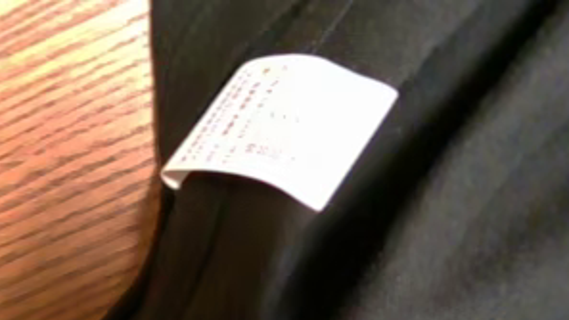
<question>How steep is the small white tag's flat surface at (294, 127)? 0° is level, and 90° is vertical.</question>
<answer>6°</answer>
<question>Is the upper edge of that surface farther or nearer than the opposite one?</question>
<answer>Farther</answer>
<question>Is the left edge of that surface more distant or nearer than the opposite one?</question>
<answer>Nearer</answer>
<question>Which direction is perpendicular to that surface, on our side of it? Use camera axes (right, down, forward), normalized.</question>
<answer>(0.26, -0.09, -0.96)</answer>
